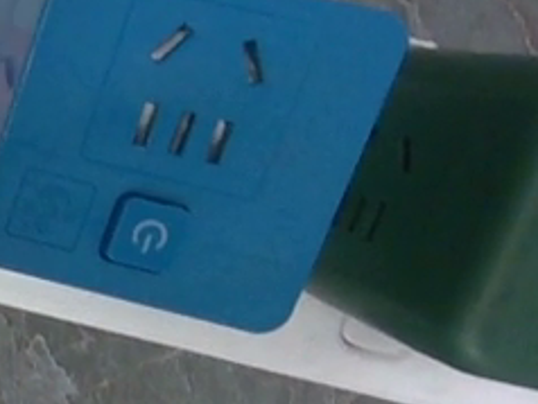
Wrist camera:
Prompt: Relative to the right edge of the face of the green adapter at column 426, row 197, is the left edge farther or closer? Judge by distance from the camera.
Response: farther

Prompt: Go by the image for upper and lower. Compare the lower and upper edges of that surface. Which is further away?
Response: upper

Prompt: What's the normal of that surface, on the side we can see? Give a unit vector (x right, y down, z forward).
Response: (-0.83, -0.25, -0.49)

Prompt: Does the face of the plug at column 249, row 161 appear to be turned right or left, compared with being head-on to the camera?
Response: right

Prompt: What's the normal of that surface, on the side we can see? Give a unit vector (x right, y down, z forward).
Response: (0.44, 0.19, -0.88)

